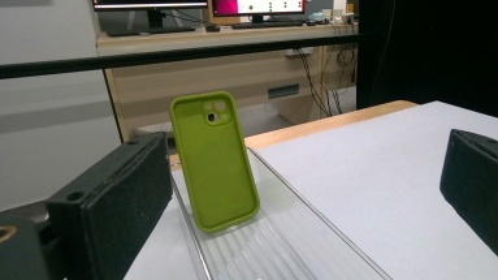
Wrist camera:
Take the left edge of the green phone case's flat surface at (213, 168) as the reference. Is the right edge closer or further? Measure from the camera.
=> further
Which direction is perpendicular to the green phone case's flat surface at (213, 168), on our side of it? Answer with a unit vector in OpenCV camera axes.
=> [0.29, -0.14, -0.95]
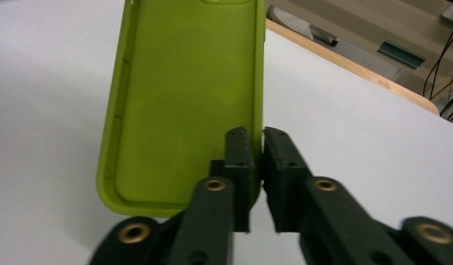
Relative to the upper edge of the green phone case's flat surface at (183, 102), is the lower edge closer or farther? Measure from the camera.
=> closer
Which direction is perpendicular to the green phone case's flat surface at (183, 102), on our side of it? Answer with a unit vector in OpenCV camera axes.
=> [-0.09, -0.15, -0.98]
